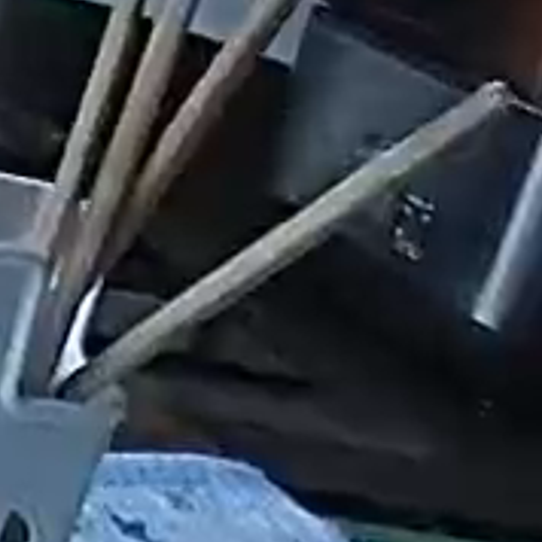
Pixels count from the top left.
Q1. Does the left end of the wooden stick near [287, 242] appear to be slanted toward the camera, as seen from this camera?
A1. No

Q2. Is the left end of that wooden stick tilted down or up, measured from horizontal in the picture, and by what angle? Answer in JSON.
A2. {"direction": "down", "degrees": 35}

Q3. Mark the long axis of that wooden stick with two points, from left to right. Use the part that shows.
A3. [65, 397] and [506, 88]

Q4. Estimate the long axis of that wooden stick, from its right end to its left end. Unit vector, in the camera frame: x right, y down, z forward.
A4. x=-0.80, y=0.55, z=0.23

